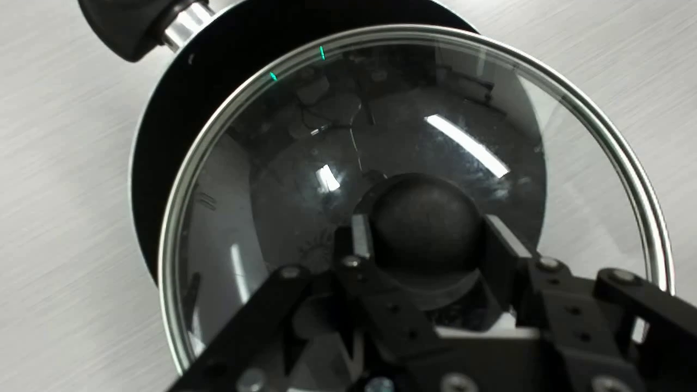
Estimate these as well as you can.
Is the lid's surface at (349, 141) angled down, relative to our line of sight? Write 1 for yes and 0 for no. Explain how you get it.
Normal (right, down, forward): x=0.02, y=-0.10, z=-0.99
Result: 0

